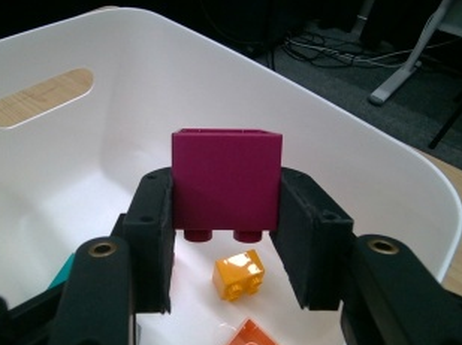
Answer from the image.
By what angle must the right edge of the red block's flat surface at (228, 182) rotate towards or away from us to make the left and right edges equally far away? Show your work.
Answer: Normal (right, down, forward): x=0.06, y=0.18, z=-0.98
Result: Turn it towards us by 3 degrees
